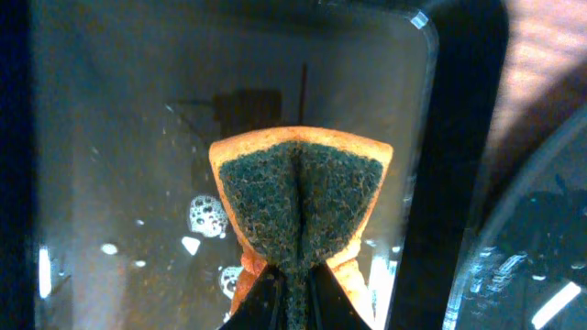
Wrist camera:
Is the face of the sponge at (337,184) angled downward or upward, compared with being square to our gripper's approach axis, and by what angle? 42 degrees upward
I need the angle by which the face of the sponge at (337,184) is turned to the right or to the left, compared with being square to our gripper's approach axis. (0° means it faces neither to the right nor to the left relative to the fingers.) 3 degrees to the right
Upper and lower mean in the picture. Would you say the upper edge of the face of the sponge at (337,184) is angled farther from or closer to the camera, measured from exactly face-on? Farther from the camera
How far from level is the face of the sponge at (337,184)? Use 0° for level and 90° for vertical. 27 degrees
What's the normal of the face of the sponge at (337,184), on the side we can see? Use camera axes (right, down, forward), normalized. (0.03, -0.27, -0.96)
